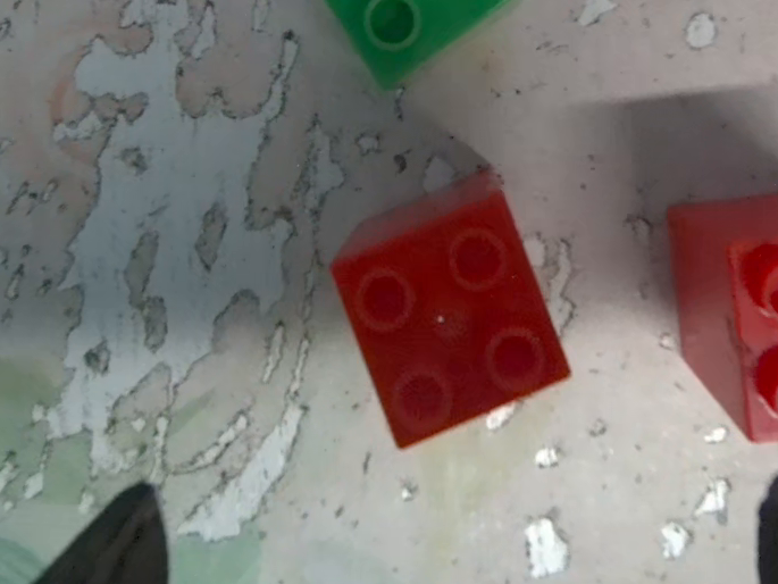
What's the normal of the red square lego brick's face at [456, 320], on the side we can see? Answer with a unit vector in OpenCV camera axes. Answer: (-0.05, 0.28, -0.96)
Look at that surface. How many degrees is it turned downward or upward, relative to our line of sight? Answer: 18 deg downward
